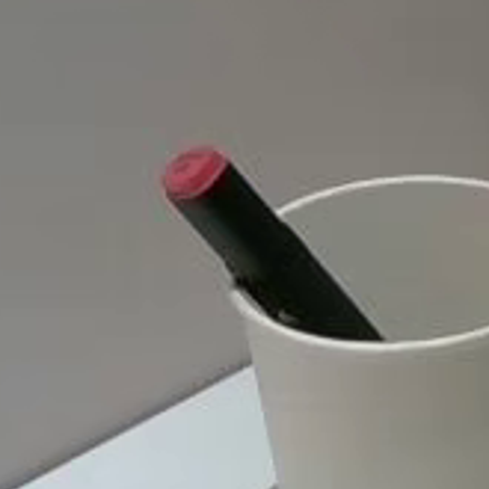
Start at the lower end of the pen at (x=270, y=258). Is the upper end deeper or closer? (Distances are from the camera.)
Closer.
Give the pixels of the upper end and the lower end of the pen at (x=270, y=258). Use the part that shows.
(x=172, y=160) and (x=365, y=354)
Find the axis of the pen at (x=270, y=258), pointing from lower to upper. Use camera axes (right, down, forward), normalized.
(-0.59, -0.63, -0.50)
